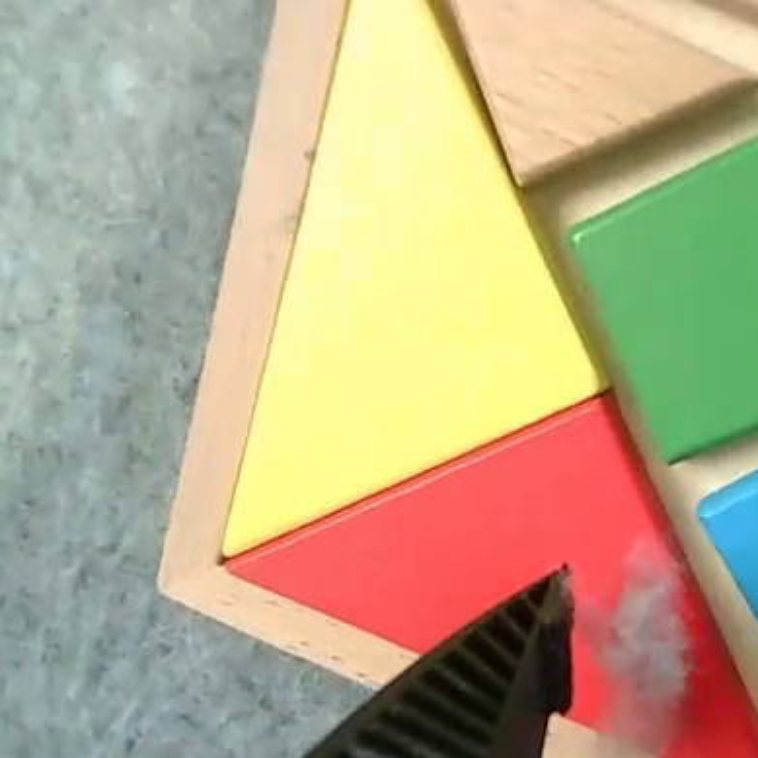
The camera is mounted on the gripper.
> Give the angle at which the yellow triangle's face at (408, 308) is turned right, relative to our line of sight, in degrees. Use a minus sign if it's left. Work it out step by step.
Normal (right, down, forward): (-0.44, 0.13, -0.89)
Result: -24
